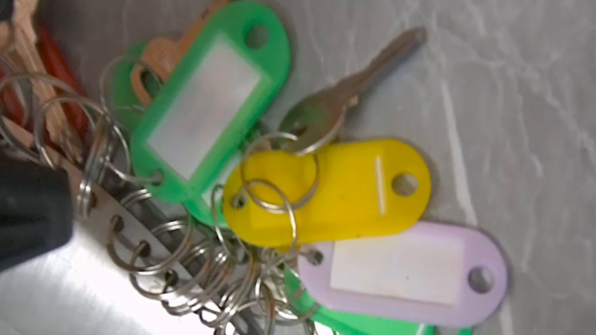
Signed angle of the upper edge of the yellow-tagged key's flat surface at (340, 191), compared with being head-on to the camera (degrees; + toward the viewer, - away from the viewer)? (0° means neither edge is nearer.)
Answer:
-19
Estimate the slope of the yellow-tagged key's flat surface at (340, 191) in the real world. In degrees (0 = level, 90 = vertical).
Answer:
14 degrees.
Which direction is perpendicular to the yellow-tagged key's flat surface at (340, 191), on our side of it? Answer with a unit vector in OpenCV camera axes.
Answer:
(-0.18, -0.36, -0.91)
